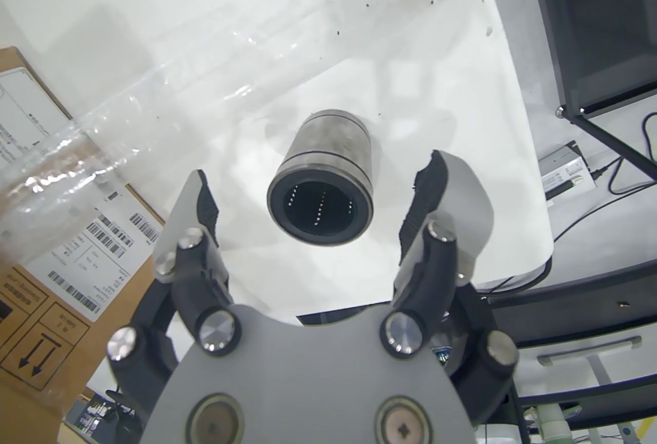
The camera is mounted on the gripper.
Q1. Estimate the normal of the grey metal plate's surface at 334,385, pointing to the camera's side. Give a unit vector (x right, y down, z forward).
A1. (0.07, -0.64, -0.77)

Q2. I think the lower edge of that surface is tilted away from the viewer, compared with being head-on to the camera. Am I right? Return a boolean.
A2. false

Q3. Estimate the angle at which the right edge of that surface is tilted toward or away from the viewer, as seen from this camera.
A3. 5 degrees away from the viewer

